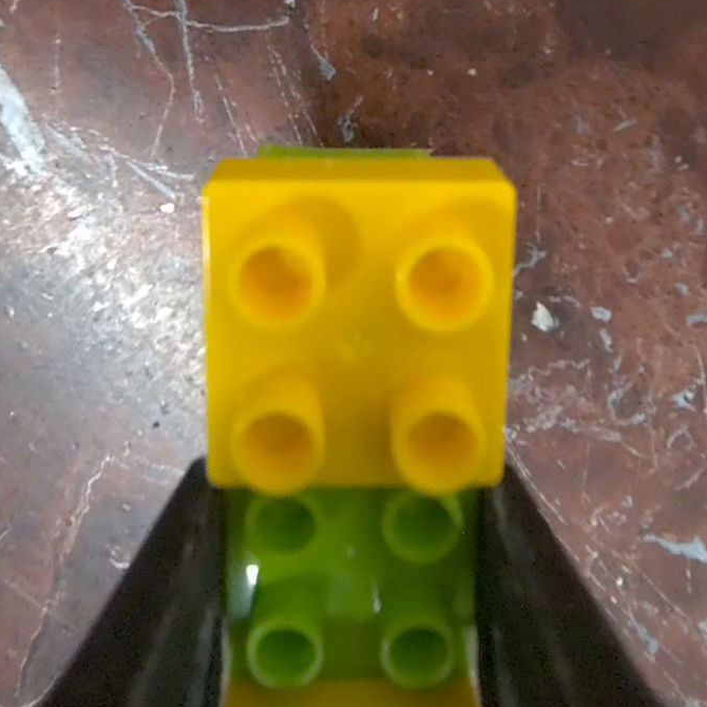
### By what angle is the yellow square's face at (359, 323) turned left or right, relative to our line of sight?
2 degrees right

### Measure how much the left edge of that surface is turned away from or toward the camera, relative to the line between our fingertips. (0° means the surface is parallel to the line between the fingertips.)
2 degrees toward the camera

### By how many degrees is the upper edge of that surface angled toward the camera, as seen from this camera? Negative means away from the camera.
22

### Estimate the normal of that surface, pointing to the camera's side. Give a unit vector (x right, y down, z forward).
(0.03, 0.41, -0.91)

